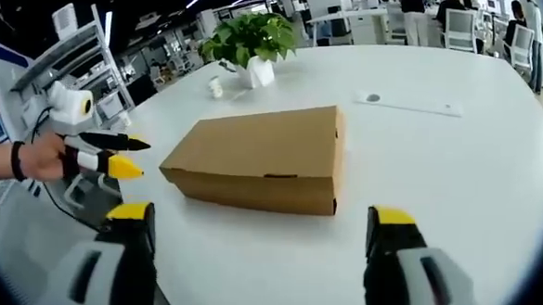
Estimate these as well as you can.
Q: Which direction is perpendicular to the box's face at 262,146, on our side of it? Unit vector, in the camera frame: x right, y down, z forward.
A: (-0.28, -0.73, -0.62)
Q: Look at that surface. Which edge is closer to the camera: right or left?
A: The right edge.
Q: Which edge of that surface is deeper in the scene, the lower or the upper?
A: The upper edge.
